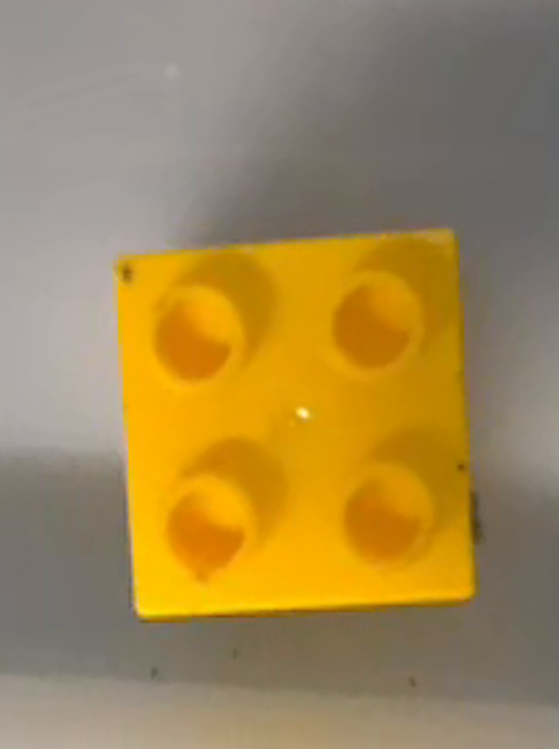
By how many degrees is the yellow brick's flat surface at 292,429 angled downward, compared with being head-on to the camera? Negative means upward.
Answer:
0
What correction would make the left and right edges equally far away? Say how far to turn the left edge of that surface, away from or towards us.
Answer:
Turn it towards us by 4°.
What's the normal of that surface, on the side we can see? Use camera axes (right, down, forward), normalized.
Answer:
[-0.08, -0.02, -1.00]
